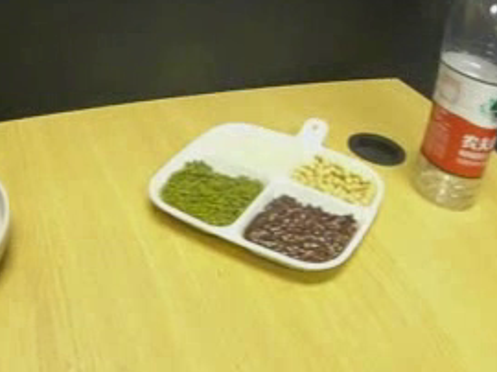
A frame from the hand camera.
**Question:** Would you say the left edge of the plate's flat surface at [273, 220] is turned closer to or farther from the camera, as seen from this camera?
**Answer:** closer

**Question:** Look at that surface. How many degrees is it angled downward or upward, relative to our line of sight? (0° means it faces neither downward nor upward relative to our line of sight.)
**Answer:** 51 degrees up

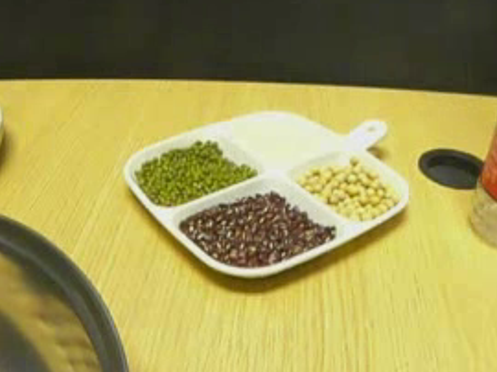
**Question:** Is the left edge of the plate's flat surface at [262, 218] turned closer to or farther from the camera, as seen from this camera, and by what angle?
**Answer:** 1 degree farther

